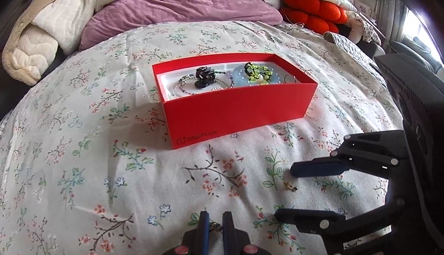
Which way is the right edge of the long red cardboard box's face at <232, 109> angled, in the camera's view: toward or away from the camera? away
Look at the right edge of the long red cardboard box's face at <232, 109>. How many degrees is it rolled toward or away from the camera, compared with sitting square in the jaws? 22° away
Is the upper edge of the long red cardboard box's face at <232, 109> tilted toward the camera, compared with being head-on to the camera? yes
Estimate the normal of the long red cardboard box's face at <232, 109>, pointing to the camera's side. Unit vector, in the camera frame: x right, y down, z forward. [0.40, 0.62, -0.68]
